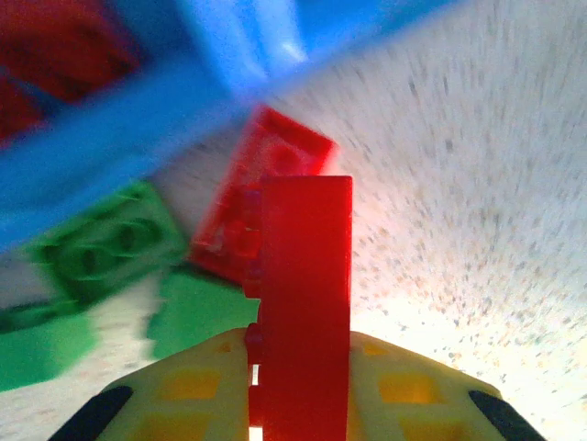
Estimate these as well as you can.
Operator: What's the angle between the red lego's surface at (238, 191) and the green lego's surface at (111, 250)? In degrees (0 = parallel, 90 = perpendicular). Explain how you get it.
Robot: Normal (right, down, forward): x=0.10, y=0.03, z=-1.00
Other normal: x=0.10, y=0.02, z=-0.99
Result: 1 degree
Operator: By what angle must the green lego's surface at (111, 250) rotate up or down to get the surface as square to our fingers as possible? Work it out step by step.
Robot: Normal (right, down, forward): x=0.10, y=0.02, z=-0.99
Fingers: x=0.02, y=-0.46, z=0.89
Result: Turn it down by 26 degrees
